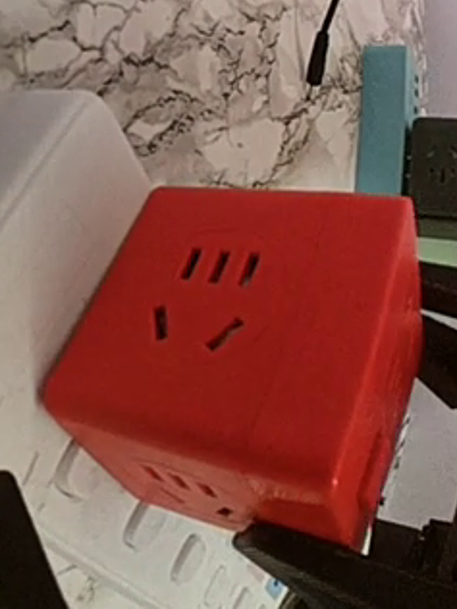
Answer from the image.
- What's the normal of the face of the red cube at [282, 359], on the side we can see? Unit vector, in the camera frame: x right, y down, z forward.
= x=-0.24, y=-0.53, z=-0.81
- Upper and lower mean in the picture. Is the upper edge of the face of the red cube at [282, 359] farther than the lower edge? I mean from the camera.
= Yep.
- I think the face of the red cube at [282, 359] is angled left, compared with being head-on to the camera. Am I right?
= Yep.
